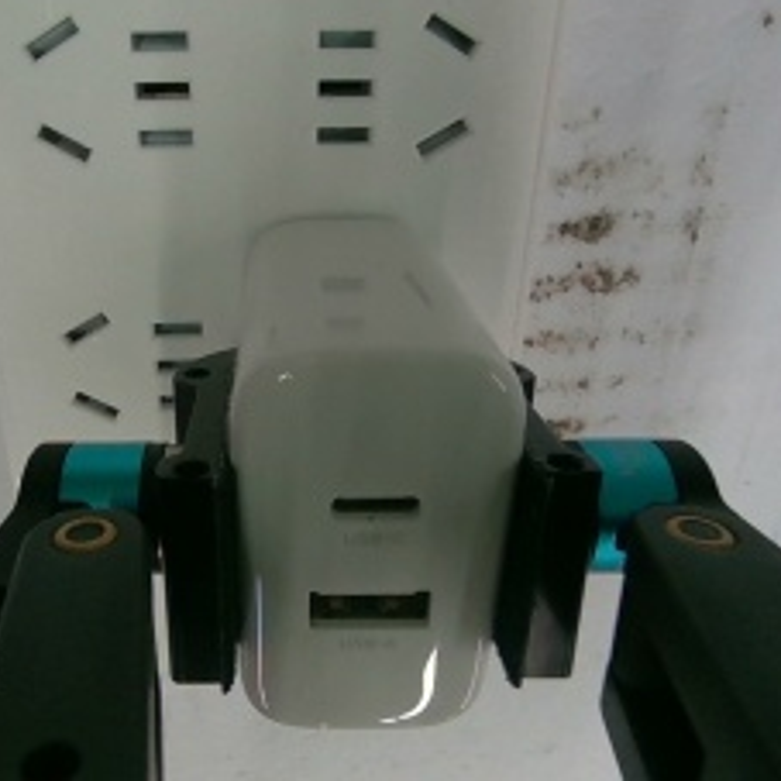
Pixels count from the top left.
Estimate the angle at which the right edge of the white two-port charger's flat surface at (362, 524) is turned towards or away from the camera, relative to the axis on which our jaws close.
away by 2 degrees
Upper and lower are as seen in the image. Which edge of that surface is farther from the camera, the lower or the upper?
lower
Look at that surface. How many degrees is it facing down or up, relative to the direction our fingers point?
down by 3 degrees
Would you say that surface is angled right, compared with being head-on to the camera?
yes
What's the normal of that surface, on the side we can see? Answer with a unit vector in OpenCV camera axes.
[0.19, 0.38, -0.91]
